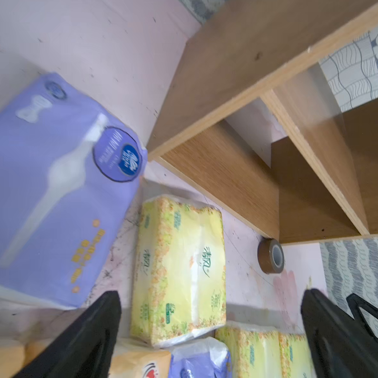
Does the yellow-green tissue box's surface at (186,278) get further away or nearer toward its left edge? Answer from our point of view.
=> Nearer.
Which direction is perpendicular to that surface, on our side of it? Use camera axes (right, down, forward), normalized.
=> [0.62, -0.19, -0.76]
